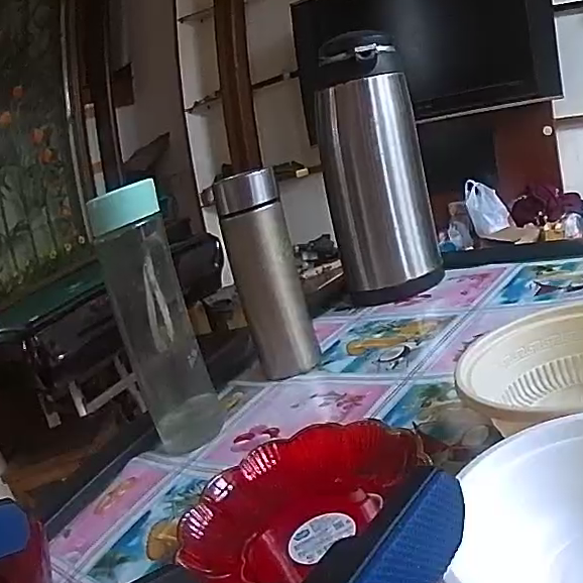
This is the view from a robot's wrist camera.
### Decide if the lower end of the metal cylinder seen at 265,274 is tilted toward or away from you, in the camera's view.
Away.

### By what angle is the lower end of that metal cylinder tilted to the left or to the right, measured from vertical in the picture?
Right by 14 degrees.

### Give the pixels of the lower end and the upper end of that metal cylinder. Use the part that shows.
293,375 and 243,171

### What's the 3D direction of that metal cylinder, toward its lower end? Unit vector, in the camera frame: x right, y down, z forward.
x=0.27, y=0.94, z=0.19

